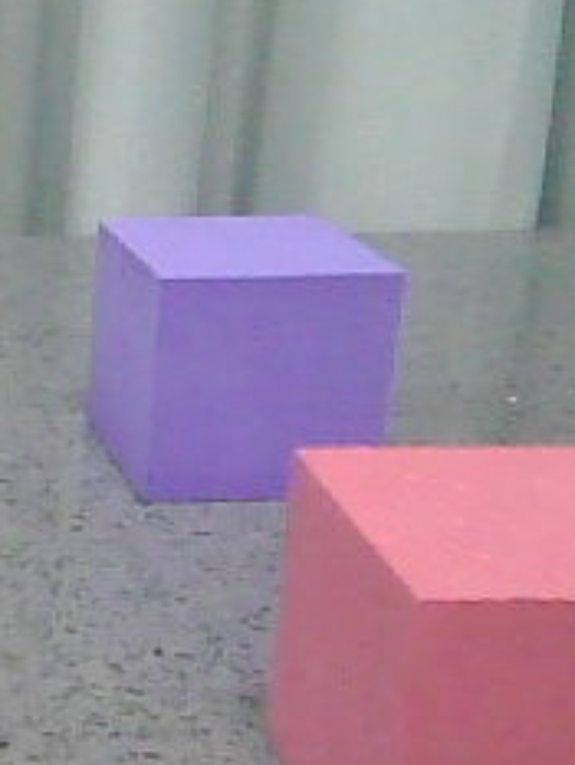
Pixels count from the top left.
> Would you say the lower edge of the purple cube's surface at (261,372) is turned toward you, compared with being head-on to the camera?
Nope
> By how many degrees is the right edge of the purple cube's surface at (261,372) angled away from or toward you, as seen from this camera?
20 degrees away
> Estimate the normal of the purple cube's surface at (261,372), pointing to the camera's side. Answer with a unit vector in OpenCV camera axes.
[0.33, 0.34, -0.88]
